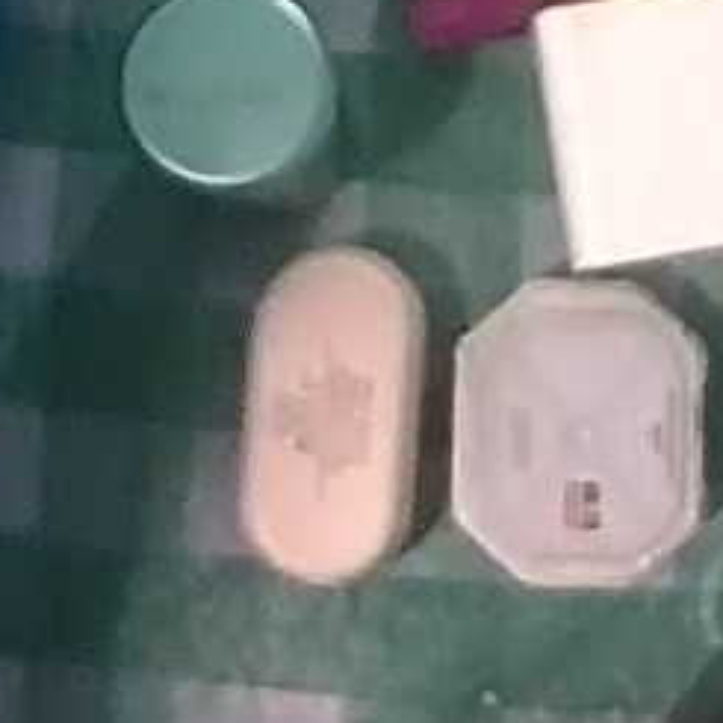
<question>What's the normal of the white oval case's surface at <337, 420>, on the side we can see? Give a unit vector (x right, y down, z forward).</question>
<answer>[-0.06, -0.02, -1.00]</answer>
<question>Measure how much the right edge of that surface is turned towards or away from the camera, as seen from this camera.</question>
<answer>4° towards</answer>
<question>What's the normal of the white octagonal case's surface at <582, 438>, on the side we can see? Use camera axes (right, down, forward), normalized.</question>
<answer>[-0.06, -0.01, -1.00]</answer>
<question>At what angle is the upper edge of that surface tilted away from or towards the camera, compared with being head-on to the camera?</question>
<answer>2° towards</answer>
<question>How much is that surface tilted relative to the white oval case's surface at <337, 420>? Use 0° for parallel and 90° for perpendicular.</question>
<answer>1°</answer>
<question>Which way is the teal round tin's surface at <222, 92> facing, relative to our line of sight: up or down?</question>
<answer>up</answer>
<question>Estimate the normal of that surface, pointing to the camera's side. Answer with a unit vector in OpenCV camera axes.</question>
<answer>[-0.06, -0.07, -1.00]</answer>
